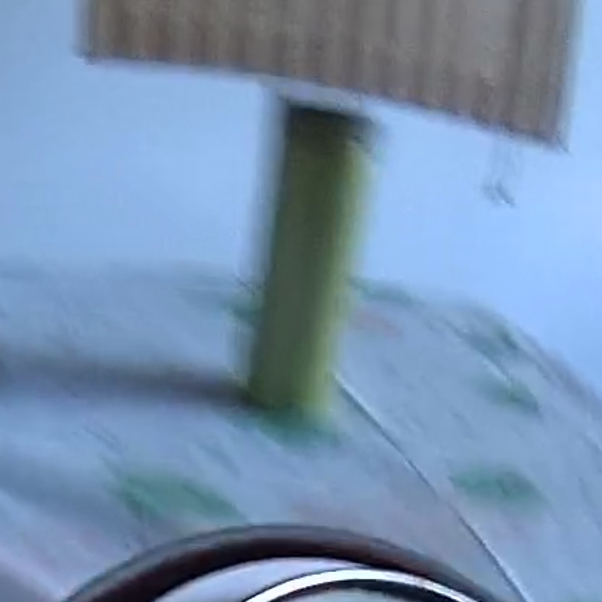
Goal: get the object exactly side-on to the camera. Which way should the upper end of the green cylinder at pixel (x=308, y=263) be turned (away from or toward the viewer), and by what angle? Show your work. Ends: upper (x=330, y=107); lower (x=279, y=419)
Axis, lower to upper (right, down, forward): [0.19, -0.95, -0.26]
Result: Turn it 13° away from the viewer.
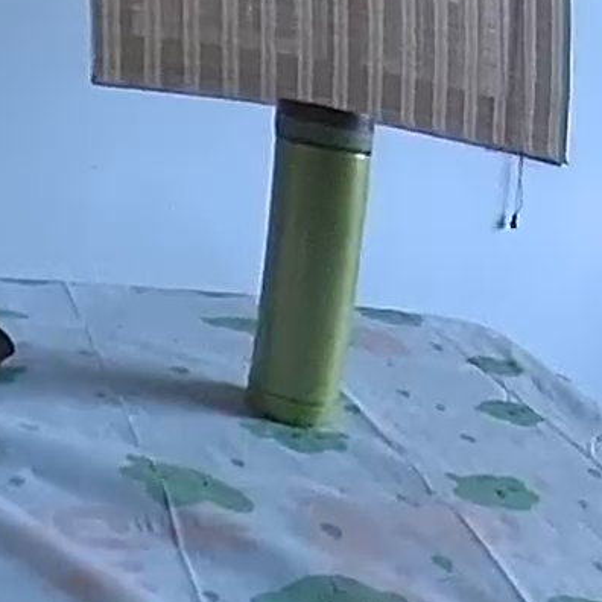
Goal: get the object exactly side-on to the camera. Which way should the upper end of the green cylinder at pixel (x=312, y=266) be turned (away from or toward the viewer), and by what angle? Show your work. Ends: upper (x=328, y=108); lower (x=286, y=423)
Axis, lower to upper (right, down, forward): [0.18, -0.96, -0.21]
Result: Turn it 10° away from the viewer.
